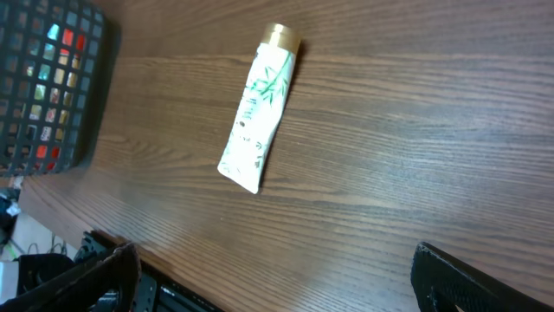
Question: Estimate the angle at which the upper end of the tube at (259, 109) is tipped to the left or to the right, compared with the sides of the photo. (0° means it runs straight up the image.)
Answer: 19 degrees right

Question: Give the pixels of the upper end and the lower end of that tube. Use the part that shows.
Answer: (287, 27) and (233, 187)

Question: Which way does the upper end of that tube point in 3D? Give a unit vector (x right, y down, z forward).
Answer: x=0.34, y=-0.91, z=-0.24

